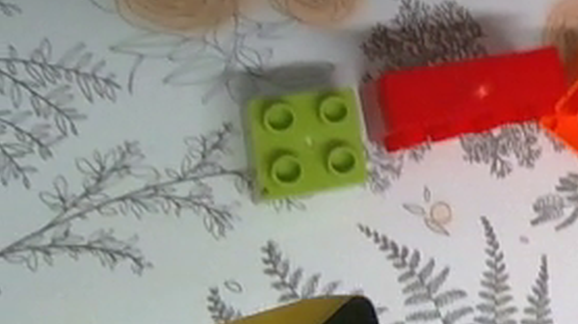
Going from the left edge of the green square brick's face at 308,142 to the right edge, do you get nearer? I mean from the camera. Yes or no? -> no
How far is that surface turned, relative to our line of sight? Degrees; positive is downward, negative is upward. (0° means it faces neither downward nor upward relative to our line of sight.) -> -7
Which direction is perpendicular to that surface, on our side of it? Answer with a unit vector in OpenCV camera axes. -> [0.16, -0.09, -0.98]
